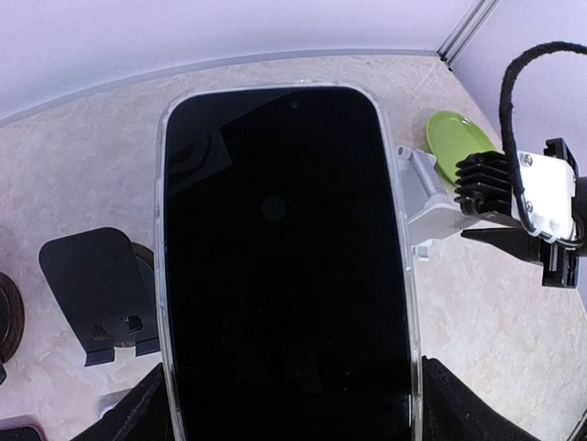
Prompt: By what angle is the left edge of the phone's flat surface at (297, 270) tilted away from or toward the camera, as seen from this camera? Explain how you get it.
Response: Normal (right, down, forward): x=0.06, y=-0.18, z=-0.98
Result: Toward by 4°.

